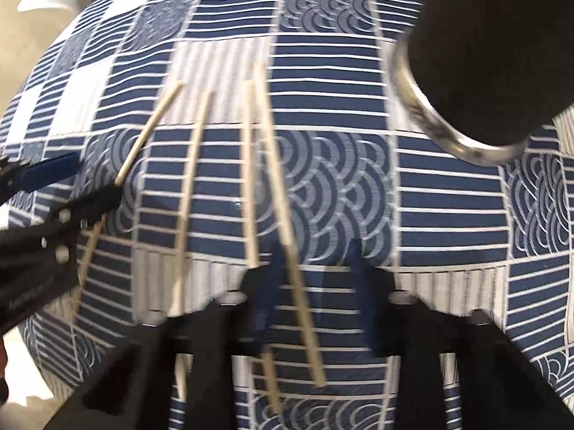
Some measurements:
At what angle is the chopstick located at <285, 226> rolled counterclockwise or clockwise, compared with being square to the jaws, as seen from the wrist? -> Counterclockwise by 14°.
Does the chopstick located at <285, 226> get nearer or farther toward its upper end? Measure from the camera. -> Farther.
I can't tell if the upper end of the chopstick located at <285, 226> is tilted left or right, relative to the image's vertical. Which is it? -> Left.
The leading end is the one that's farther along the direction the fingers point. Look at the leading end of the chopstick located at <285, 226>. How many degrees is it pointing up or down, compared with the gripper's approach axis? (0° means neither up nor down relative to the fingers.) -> Up by 61°.
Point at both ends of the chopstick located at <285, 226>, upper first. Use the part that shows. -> <258, 61> and <322, 387>
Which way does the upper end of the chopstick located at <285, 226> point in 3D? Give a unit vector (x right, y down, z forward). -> x=-0.19, y=-0.97, z=0.14
